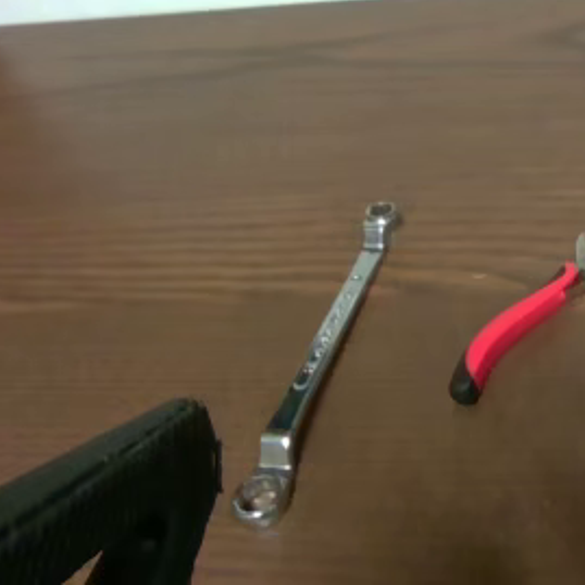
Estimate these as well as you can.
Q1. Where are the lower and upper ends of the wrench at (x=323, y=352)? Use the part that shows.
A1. (x=243, y=522) and (x=392, y=204)

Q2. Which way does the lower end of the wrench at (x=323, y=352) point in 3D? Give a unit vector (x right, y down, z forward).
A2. (-0.36, 0.71, -0.61)

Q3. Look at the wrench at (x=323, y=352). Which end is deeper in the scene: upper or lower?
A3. upper

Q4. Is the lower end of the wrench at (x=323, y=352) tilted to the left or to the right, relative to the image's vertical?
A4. left

